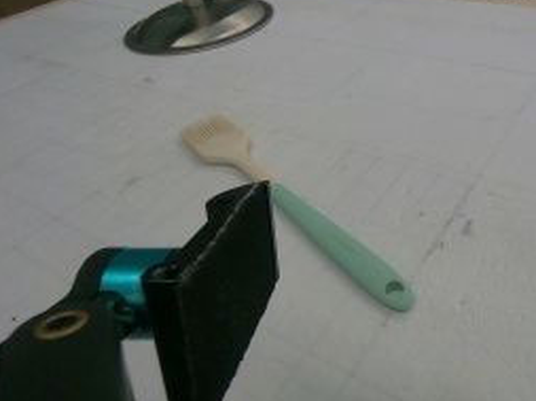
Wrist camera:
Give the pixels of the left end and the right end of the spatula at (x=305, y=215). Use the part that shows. (x=195, y=118) and (x=409, y=307)
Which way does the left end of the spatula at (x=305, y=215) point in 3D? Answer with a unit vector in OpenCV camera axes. x=-0.47, y=-0.46, z=0.75
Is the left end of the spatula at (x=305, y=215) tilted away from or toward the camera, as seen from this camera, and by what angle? 50 degrees away from the camera.
